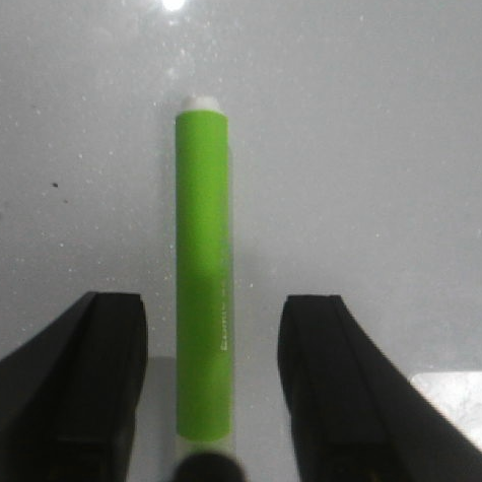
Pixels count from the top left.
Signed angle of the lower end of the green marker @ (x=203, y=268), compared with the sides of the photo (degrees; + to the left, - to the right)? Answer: -1
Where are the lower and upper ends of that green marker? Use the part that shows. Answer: (x=206, y=454) and (x=200, y=97)
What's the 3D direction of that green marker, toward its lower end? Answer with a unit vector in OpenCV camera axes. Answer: x=0.02, y=1.00, z=-0.03
